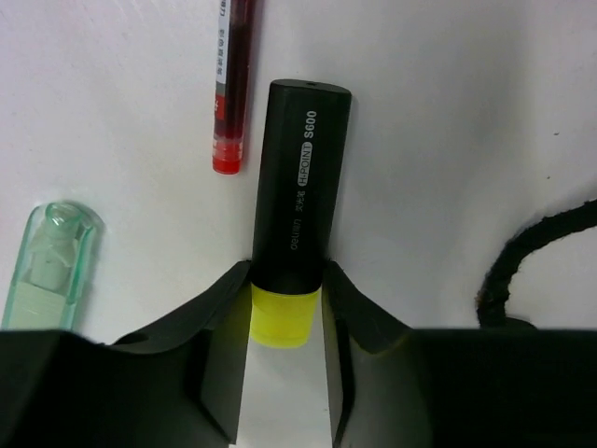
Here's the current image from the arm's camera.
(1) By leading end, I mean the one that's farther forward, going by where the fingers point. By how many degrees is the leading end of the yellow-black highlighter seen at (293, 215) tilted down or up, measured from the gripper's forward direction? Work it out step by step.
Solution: Ends: upper (312, 81); lower (275, 347)
Axis, lower to upper (right, down, forward): [0.13, -0.88, -0.46]
Fingers: [0.00, -0.76, 0.65]
Result: 68° up
